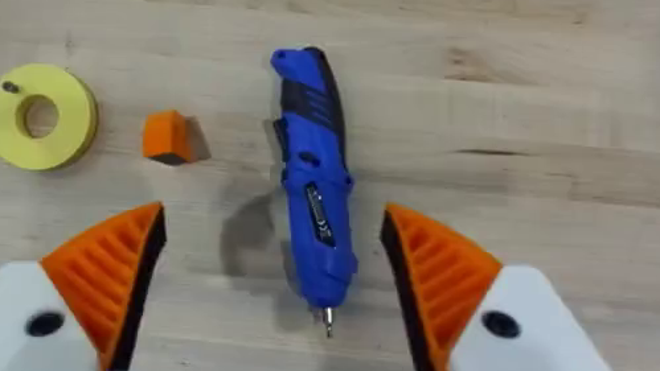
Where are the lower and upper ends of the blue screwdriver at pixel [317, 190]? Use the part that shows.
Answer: [330, 337] and [303, 46]
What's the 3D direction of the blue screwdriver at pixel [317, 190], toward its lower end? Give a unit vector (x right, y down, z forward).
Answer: x=0.09, y=0.99, z=-0.06
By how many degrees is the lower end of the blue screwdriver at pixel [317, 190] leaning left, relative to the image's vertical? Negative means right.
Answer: -5
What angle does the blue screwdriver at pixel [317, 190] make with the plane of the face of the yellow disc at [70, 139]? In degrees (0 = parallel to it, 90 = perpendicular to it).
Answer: 2 degrees
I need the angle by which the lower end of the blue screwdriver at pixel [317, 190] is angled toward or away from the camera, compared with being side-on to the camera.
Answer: toward by 3 degrees
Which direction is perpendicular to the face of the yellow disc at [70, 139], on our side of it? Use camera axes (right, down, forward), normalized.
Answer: x=0.11, y=-0.03, z=-0.99
